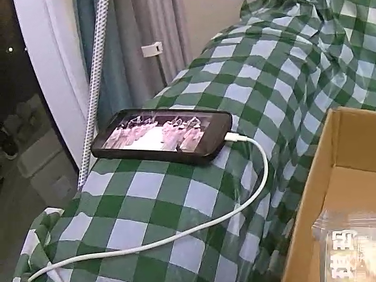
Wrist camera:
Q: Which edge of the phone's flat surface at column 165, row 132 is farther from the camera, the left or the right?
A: the left edge
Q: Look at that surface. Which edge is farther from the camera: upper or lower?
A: the upper edge
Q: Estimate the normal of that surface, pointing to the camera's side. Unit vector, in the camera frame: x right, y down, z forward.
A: (-0.19, -0.78, -0.60)
